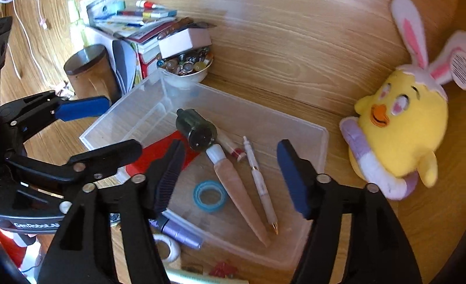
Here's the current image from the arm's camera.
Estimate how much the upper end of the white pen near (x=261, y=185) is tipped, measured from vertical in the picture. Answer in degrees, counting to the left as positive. 18
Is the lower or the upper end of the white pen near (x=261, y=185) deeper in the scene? The upper end
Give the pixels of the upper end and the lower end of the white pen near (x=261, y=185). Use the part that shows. (x=244, y=136) and (x=277, y=233)
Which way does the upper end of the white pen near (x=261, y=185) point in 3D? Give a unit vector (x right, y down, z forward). [-0.23, -0.83, 0.50]
